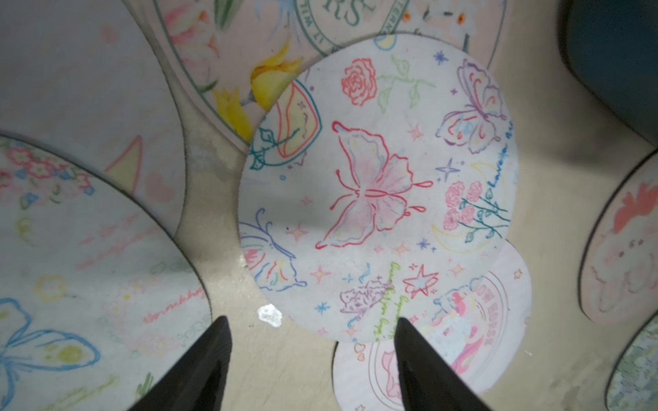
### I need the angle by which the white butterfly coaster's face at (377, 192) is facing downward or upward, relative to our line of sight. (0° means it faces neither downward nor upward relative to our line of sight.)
down by 15°

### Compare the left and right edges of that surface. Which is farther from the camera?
right

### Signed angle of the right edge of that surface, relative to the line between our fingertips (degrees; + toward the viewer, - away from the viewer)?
-15

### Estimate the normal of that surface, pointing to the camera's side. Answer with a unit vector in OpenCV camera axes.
[0.28, 0.28, -0.92]

